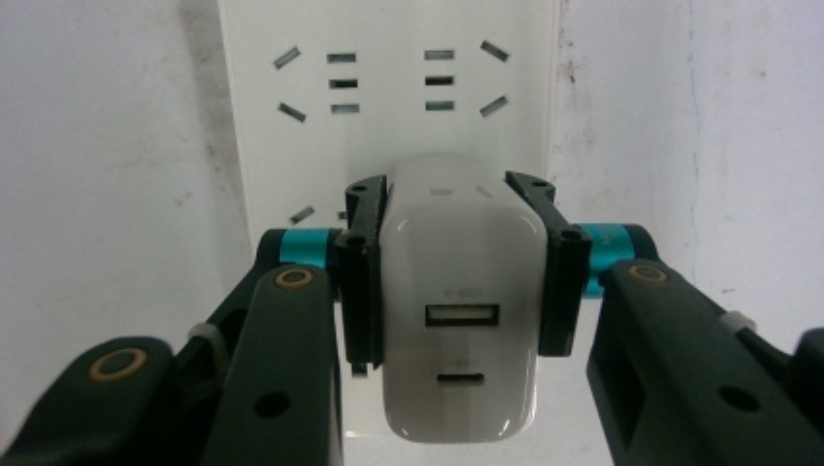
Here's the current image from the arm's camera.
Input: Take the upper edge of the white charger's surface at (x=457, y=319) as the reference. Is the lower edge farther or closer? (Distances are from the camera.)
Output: farther
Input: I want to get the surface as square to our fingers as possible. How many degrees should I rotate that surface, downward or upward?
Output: 0°
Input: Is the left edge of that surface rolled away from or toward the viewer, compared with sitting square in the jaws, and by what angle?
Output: 1° away
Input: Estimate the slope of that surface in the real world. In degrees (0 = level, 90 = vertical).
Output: 2°
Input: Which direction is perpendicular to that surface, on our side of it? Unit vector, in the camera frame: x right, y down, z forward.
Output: x=-0.01, y=0.31, z=-0.95
